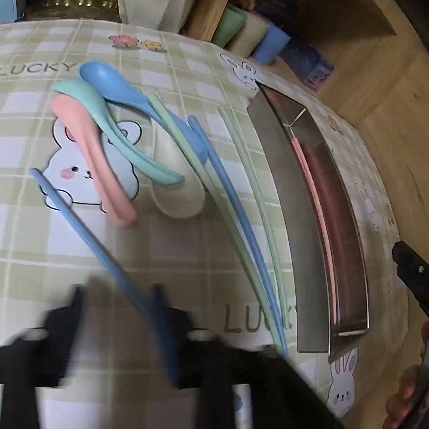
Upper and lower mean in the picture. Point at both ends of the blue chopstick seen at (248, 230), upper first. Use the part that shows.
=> (189, 116) and (284, 353)
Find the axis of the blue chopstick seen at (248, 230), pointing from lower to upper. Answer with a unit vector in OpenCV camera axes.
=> x=-0.39, y=-0.90, z=0.21
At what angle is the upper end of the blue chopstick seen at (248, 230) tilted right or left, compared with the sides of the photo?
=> Left by 22 deg.
